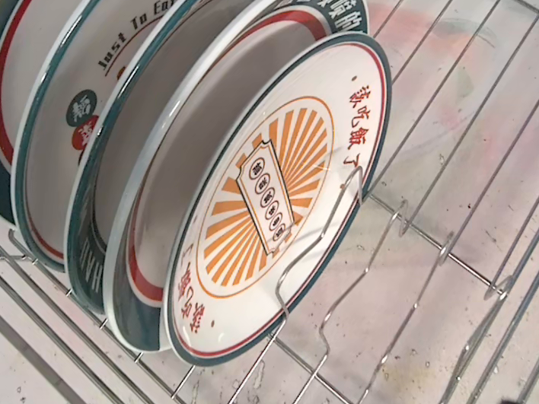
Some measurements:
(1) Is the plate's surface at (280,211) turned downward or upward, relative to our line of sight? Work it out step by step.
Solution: Normal (right, down, forward): [0.72, 0.43, -0.54]
Result: Down.
